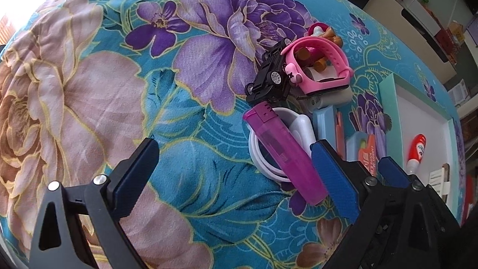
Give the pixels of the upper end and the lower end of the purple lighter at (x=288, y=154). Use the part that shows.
(x=254, y=106) and (x=321, y=201)
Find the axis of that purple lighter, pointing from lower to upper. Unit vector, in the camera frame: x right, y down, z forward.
(-0.54, -0.83, 0.17)
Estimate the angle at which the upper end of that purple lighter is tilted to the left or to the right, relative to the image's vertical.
35° to the left
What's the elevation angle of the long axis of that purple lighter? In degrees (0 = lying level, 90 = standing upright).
5°
